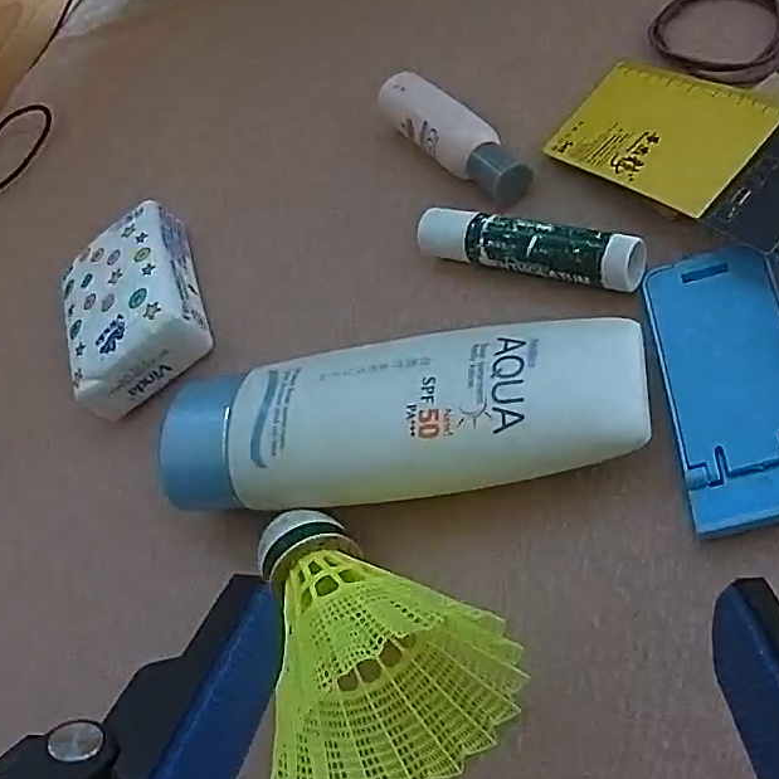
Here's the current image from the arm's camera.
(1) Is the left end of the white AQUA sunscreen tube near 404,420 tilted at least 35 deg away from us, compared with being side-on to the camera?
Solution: Nope
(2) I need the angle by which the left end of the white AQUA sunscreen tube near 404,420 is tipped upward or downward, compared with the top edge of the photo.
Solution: 8 deg down
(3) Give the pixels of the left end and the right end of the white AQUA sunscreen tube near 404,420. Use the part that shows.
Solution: 156,453 and 652,386
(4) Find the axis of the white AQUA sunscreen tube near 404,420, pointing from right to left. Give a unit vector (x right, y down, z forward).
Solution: x=-0.91, y=0.14, z=0.38
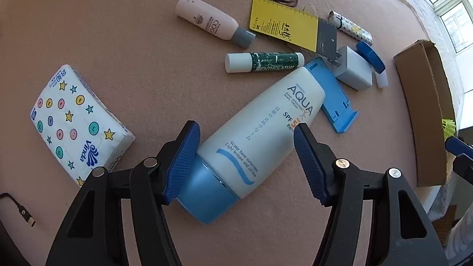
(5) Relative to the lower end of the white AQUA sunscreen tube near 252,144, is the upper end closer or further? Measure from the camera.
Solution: Further
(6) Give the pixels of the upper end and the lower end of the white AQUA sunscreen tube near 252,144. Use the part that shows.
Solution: 311,73 and 187,210
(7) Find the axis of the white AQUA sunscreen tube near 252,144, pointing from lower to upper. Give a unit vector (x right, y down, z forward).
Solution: x=0.66, y=-0.69, z=0.29
